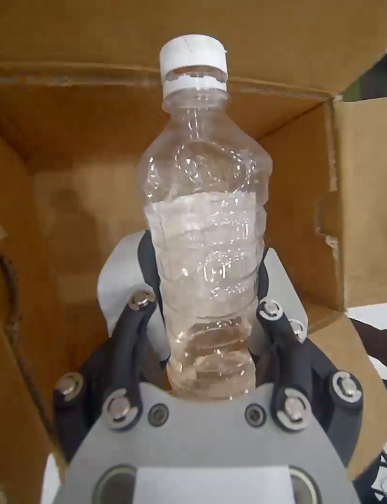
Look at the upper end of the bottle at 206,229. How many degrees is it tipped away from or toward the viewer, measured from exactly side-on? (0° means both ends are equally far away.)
Toward by 4°.
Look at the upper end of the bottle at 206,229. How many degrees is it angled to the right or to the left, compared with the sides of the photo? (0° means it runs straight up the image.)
Left by 4°.
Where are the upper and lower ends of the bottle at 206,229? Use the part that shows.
193,34 and 218,399
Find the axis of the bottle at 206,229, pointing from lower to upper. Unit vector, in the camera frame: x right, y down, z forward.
[-0.08, -0.99, -0.13]
